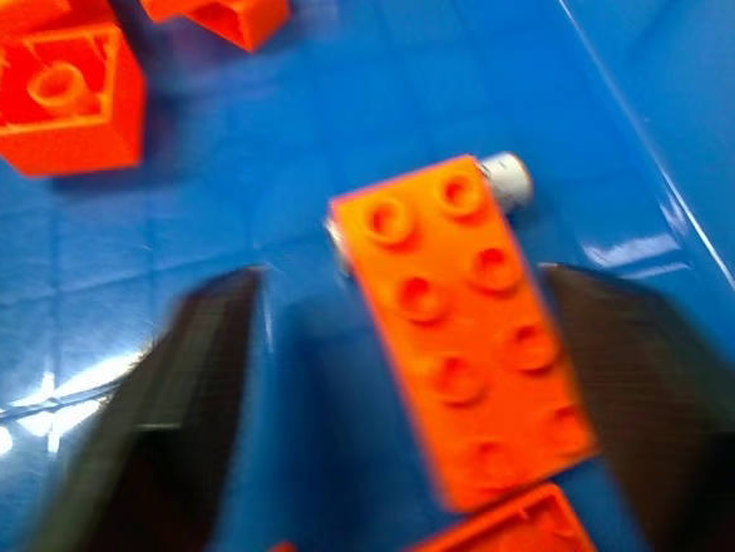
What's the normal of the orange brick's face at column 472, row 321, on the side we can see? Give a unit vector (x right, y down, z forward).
[0.08, -0.22, -0.97]
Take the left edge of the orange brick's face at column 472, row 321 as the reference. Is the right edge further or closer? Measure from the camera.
Further
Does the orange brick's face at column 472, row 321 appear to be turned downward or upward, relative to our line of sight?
Upward
